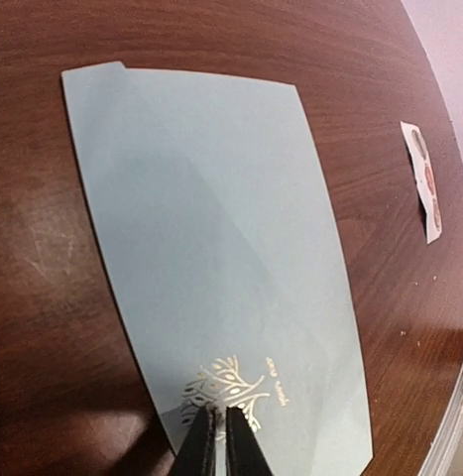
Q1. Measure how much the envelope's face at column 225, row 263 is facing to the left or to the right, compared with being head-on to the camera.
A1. To the right by 40°.

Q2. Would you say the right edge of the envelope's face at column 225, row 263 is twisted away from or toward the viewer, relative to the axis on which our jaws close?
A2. Away from the viewer.

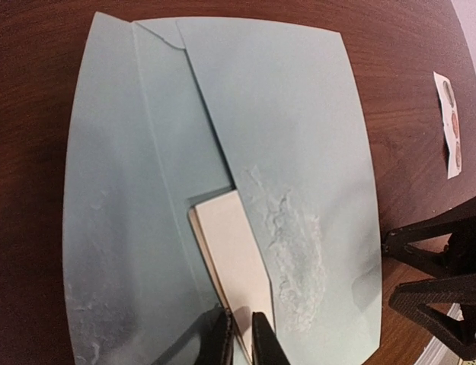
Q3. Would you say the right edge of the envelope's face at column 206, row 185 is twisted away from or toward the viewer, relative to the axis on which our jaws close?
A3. Away from the viewer.

